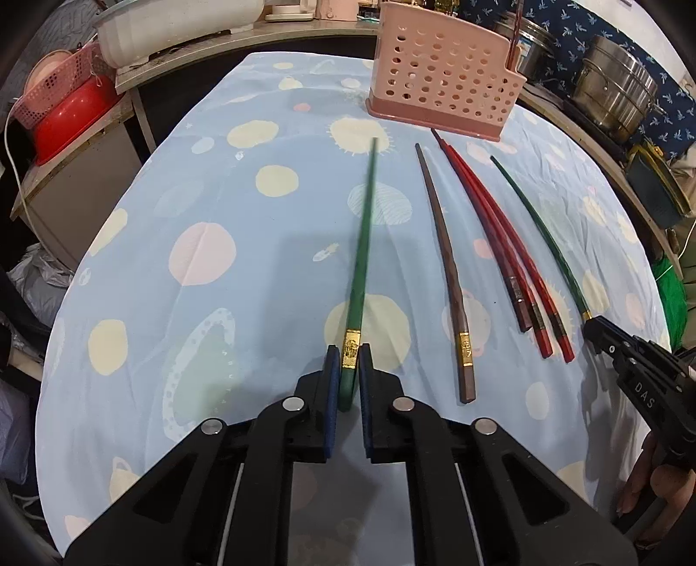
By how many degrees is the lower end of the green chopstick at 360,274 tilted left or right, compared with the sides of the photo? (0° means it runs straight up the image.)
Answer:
7 degrees left
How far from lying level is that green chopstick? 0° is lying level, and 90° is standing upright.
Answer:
2 degrees
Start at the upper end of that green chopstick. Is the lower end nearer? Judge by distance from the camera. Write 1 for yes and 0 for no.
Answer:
1
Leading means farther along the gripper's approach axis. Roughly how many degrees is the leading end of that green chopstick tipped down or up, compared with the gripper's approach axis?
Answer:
42 degrees up
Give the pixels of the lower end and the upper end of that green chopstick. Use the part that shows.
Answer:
342,411 and 375,138
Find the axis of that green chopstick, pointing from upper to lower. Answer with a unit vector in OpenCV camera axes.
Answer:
(-0.12, 0.84, -0.53)
